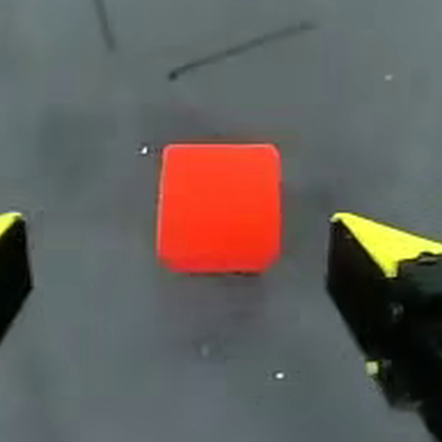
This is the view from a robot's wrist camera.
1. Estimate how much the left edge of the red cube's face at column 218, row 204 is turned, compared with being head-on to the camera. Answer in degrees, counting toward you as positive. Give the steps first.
Normal (right, down, forward): (0.00, -0.14, -0.99)
Result: 0
